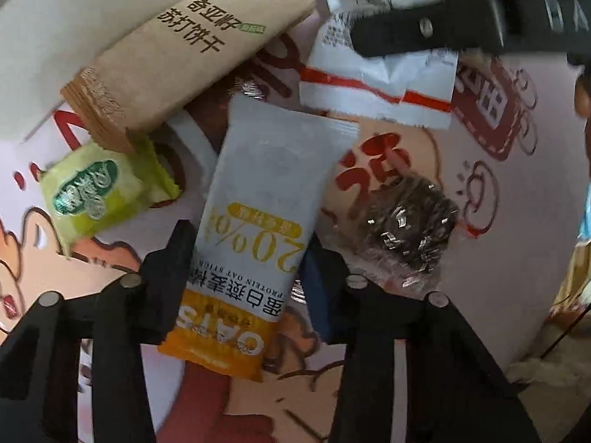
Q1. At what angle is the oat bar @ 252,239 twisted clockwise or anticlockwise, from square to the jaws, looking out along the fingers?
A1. Clockwise by 17 degrees.

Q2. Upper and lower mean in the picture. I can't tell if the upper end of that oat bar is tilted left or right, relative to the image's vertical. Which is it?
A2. Right.

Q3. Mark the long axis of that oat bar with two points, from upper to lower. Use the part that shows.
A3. 288,104 and 209,370

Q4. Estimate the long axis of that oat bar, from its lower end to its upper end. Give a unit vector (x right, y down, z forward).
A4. [0.27, -0.96, -0.05]

